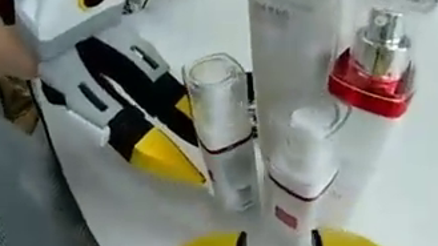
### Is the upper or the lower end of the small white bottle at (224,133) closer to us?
Upper.

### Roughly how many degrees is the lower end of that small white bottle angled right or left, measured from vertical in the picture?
Right by 8 degrees.

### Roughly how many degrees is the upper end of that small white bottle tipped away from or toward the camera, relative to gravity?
Away by 4 degrees.

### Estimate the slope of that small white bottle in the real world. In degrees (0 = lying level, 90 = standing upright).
85 degrees.

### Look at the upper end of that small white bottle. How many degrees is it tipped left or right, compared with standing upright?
Right by 2 degrees.

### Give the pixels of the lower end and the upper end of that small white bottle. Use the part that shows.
(237,212) and (214,54)

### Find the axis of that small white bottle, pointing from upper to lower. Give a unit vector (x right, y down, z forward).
[0.11, 0.76, 0.64]

